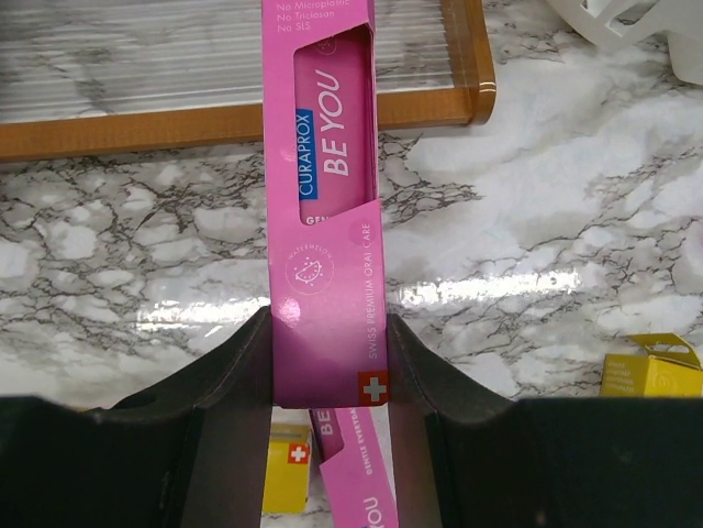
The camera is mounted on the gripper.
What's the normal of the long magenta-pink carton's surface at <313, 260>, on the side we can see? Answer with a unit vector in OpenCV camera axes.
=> (-0.01, -0.12, -0.99)
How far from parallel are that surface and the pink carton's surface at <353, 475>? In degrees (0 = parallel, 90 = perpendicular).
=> 4 degrees.
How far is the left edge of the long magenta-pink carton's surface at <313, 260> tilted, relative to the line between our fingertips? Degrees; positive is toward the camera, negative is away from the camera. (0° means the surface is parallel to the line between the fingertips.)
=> 0
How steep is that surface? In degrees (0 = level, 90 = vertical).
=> 4 degrees.
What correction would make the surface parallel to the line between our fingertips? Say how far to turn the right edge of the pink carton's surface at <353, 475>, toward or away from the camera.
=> Turn it 4 degrees toward the camera.
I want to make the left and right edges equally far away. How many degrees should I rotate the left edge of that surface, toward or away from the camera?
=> Turn it 4 degrees away from the camera.
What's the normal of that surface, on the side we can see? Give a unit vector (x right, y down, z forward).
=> (0.06, -0.16, -0.99)
